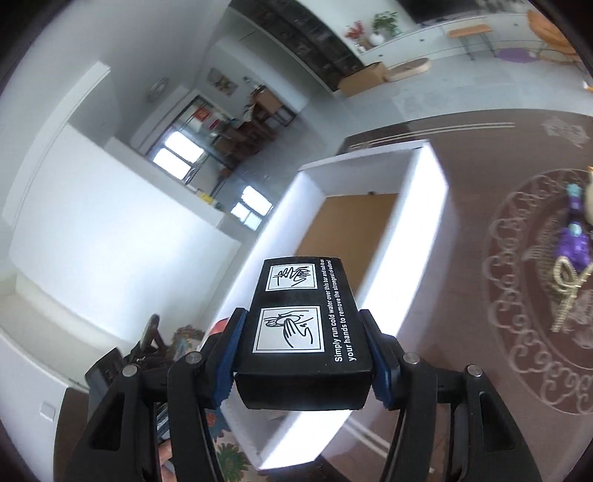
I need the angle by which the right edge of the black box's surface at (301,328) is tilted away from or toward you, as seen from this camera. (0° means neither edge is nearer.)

Toward me by 5 degrees.

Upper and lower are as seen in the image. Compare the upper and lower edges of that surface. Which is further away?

The upper edge.

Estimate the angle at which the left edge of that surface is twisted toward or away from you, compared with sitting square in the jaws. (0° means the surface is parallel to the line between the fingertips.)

Away from me by 4 degrees.

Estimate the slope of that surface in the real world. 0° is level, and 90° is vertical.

43 degrees.

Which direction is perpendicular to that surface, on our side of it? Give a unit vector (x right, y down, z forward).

x=-0.08, y=-0.92, z=-0.39

